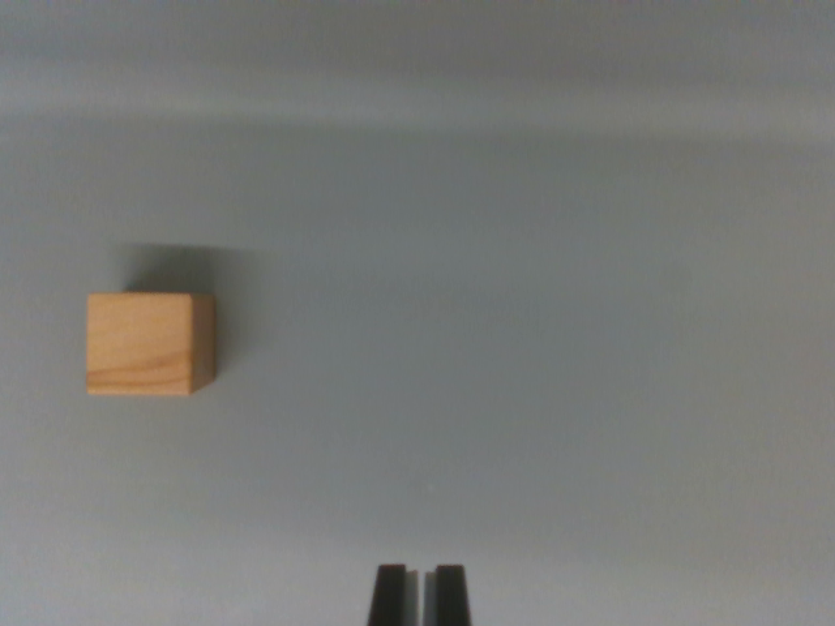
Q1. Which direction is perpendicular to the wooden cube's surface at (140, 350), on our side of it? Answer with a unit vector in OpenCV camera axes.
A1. (0.02, 0.01, -1.00)

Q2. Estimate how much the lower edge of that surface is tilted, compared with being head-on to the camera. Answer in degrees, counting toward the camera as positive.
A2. -4

